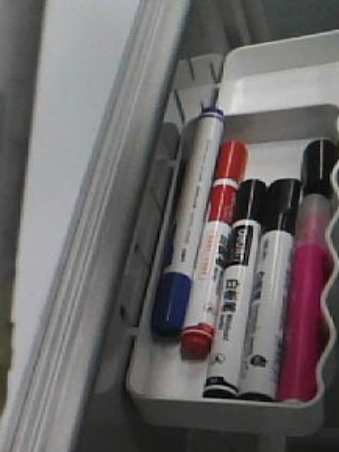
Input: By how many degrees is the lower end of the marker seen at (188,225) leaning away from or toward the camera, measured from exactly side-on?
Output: 42 deg toward the camera
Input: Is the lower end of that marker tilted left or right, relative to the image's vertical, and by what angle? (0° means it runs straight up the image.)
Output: 12 deg left
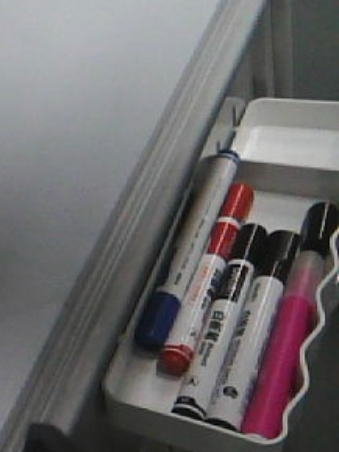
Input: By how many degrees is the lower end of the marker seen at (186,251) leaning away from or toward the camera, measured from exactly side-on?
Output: 43 deg toward the camera
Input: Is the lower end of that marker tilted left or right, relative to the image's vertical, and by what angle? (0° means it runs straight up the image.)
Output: 22 deg left
